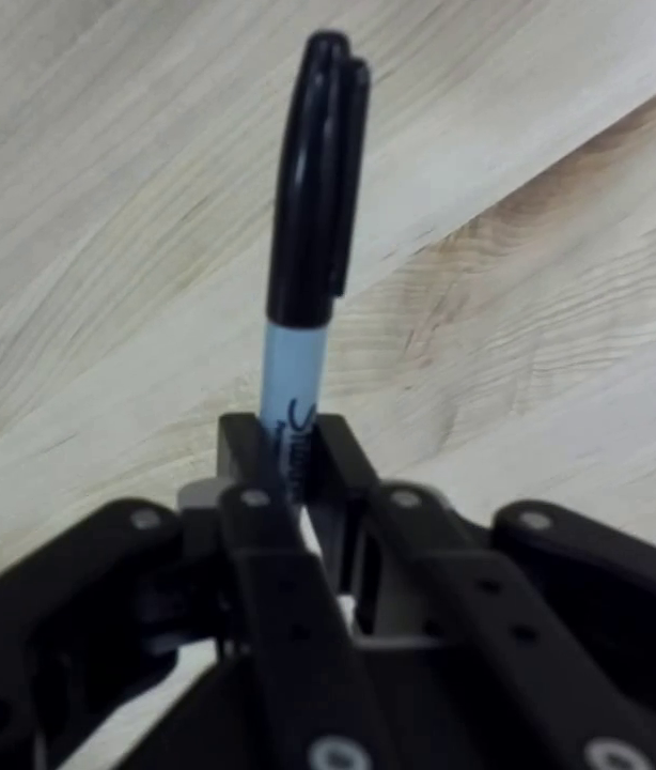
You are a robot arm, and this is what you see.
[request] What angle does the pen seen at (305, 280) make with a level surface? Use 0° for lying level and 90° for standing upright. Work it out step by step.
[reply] Ends: upper (338, 31); lower (275, 506)
Axis, lower to upper (right, down, forward): x=0.13, y=-0.90, z=-0.41
Up: x=0.09, y=0.56, z=-0.83
Result: 8 deg
